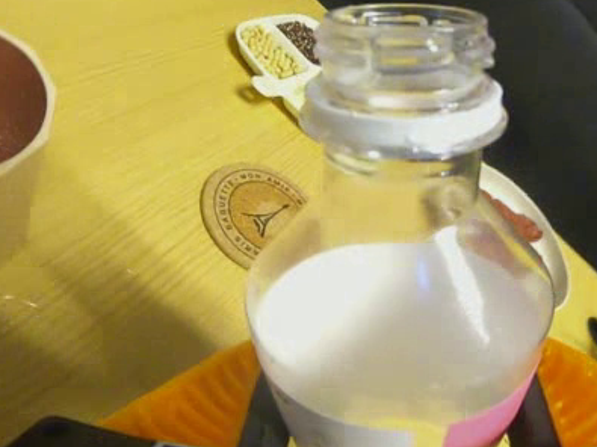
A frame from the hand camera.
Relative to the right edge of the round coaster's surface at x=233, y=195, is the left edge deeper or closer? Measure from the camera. Closer.
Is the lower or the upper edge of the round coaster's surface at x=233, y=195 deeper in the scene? Upper.
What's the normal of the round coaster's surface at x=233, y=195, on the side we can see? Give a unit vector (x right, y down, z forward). x=0.44, y=-0.49, z=-0.75
